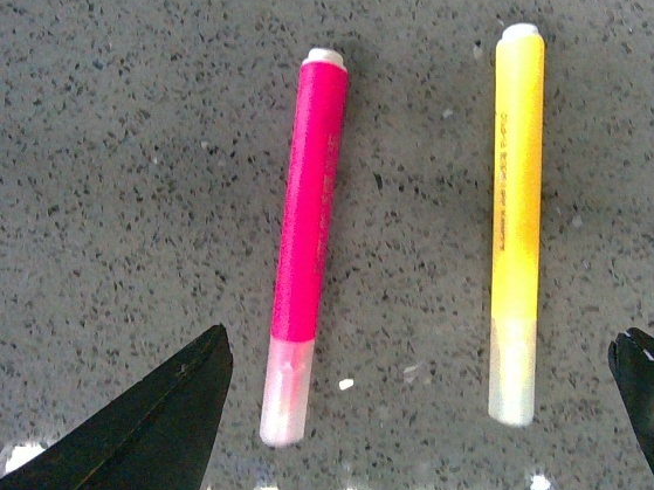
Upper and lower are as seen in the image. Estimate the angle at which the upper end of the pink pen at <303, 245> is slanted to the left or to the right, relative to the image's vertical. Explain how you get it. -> Ends: upper <327, 49>; lower <280, 446>
Result: 7 degrees to the right
